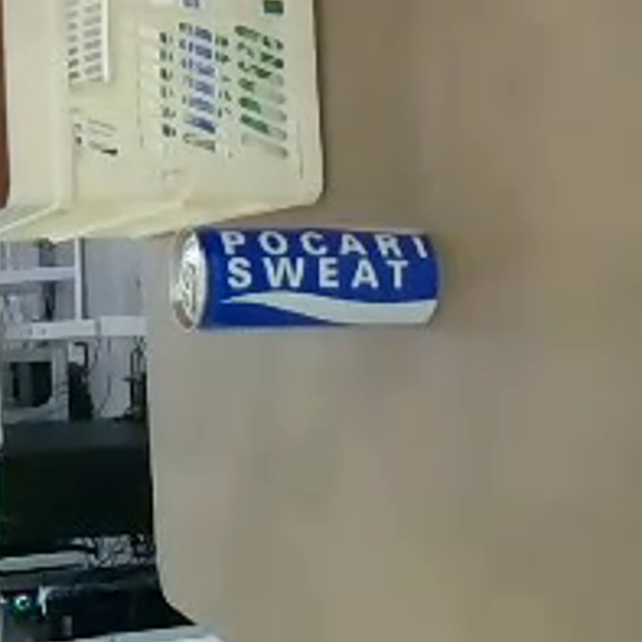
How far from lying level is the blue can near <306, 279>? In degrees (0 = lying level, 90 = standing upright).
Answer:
88°
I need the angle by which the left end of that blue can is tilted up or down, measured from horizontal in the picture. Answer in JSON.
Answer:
{"direction": "up", "degrees": 1}
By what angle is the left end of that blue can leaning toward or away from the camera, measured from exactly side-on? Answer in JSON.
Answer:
{"direction": "toward", "degrees": 25}
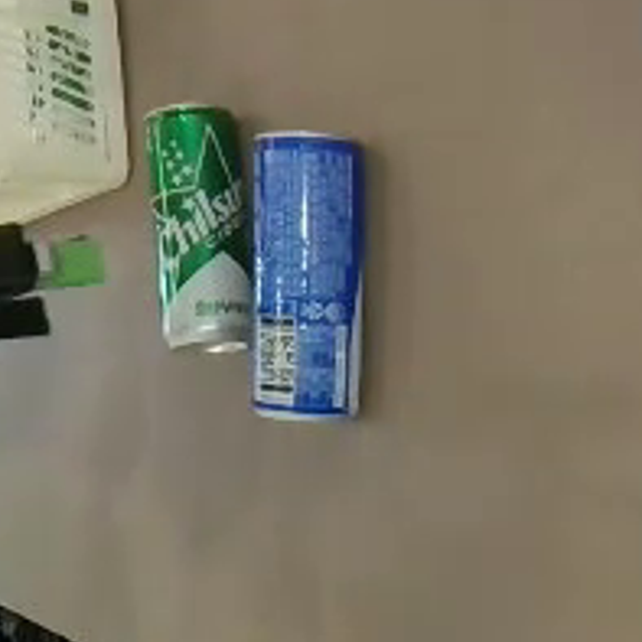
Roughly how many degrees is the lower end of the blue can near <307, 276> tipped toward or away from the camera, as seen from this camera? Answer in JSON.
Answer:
{"direction": "toward", "degrees": 2}
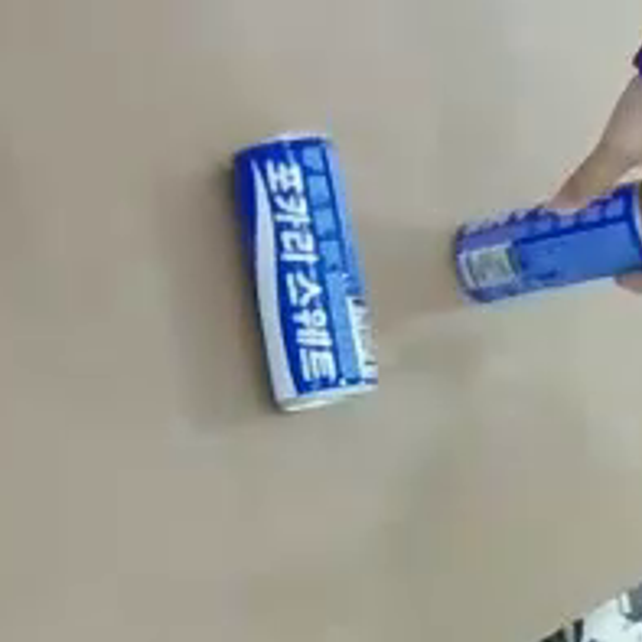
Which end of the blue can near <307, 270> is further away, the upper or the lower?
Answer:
the upper end
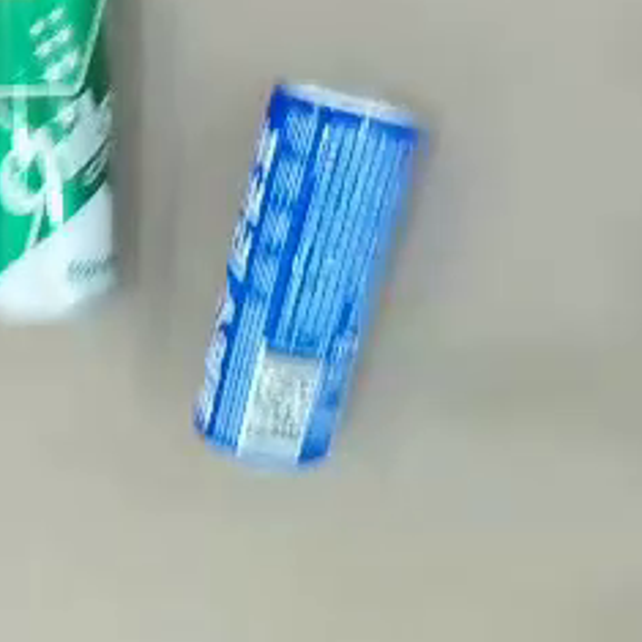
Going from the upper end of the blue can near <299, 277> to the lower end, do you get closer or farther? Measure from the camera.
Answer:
farther
